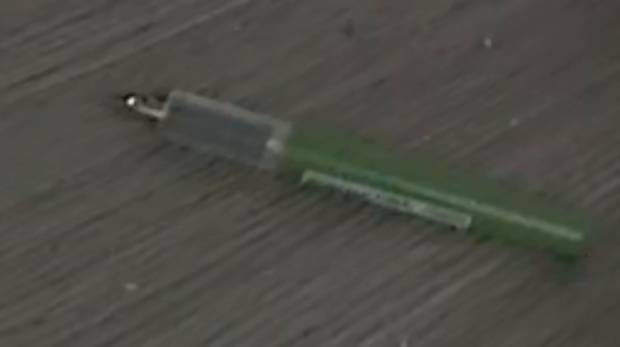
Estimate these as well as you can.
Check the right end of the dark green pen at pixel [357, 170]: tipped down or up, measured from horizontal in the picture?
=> Down.
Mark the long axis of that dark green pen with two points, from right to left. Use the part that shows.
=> [586, 241] and [119, 97]
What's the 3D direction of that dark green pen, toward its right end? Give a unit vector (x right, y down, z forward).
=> x=0.95, y=0.32, z=-0.01
